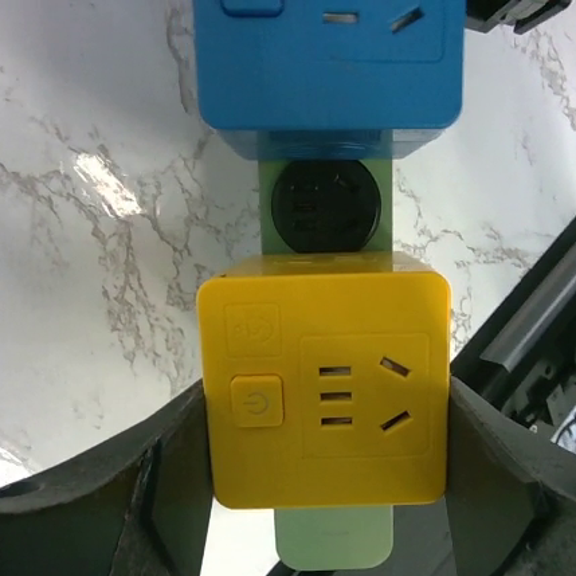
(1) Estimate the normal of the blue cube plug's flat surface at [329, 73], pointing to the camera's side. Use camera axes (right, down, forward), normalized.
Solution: x=-0.04, y=0.16, z=-0.99
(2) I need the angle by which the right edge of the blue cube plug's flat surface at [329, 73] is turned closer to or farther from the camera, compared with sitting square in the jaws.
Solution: 3° farther from the camera.
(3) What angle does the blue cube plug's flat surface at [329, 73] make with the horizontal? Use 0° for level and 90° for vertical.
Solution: 32°.
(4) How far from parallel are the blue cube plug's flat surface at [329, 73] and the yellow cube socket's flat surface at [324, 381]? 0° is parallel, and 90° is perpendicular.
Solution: 2°.
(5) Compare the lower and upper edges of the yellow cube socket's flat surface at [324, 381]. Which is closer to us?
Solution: The upper edge.
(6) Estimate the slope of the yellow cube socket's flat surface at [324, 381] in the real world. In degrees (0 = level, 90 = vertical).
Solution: 33°.
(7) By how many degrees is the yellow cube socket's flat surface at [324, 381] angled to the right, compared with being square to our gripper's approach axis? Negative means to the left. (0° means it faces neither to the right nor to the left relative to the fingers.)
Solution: 3
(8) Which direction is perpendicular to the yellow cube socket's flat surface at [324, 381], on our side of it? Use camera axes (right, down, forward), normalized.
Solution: x=-0.05, y=0.13, z=-0.99
